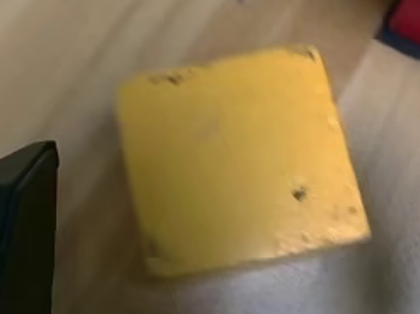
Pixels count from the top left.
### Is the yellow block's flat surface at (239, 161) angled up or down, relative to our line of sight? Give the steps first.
Normal (right, down, forward): (0.06, -0.25, -0.97)
Result: Up.

